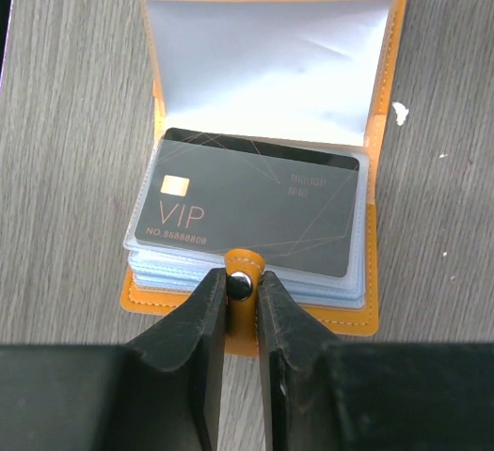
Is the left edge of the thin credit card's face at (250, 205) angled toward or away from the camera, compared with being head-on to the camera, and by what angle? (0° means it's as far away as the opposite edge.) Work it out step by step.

Normal (right, down, forward): (-0.03, -0.27, -0.96)
Result: away by 1°

